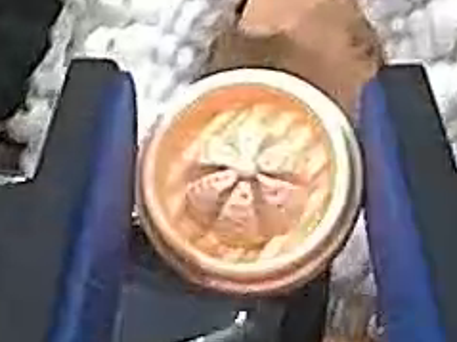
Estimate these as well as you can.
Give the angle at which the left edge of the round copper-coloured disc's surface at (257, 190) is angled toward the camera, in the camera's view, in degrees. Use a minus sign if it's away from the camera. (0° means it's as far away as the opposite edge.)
-6

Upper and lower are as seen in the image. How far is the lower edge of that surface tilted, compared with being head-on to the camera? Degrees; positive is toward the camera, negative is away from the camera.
9

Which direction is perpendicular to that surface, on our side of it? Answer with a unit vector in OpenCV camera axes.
x=-0.12, y=-0.16, z=-0.98

